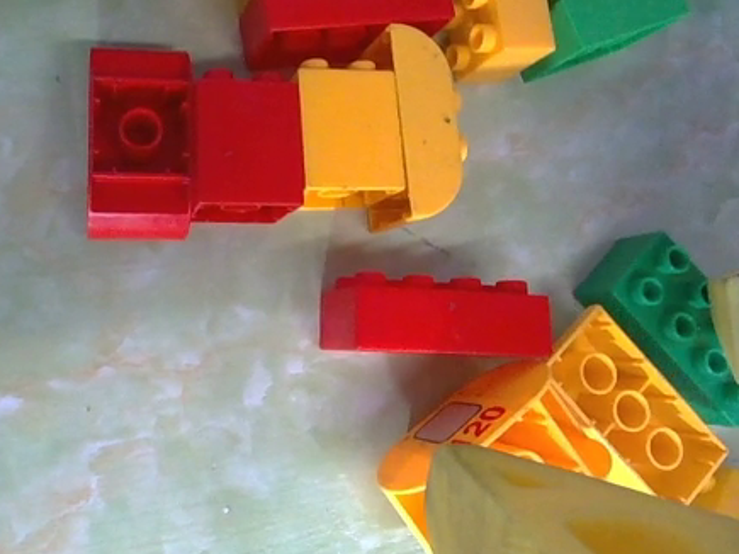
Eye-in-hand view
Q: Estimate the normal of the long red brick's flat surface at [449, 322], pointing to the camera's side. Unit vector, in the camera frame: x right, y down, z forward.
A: (0.39, -0.10, -0.91)
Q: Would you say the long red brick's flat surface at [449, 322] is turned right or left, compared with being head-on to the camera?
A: Right
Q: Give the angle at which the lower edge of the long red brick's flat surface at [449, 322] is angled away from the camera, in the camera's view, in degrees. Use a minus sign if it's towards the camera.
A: -3
